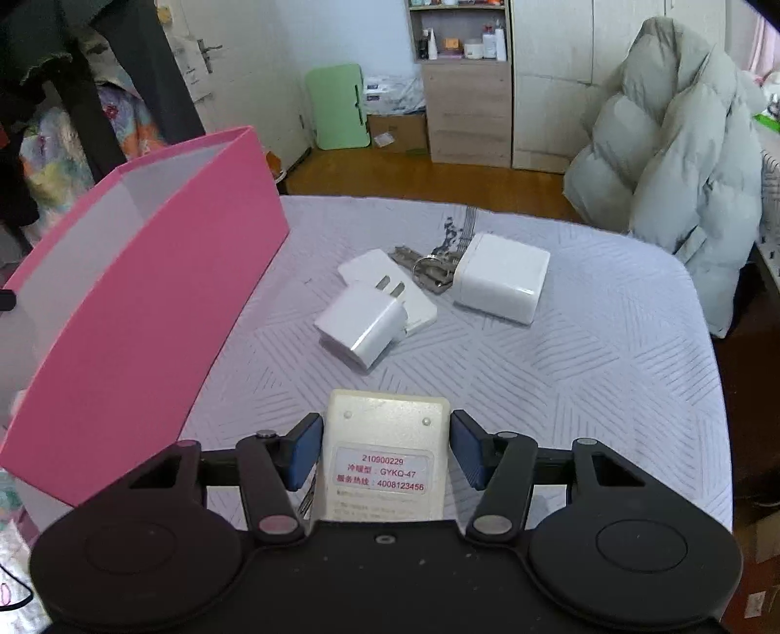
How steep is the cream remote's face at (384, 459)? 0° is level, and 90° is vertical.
18°
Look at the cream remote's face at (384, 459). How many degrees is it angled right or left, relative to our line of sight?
2° left
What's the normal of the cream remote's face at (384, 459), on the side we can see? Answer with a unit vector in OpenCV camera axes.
[-0.02, -0.41, -0.91]
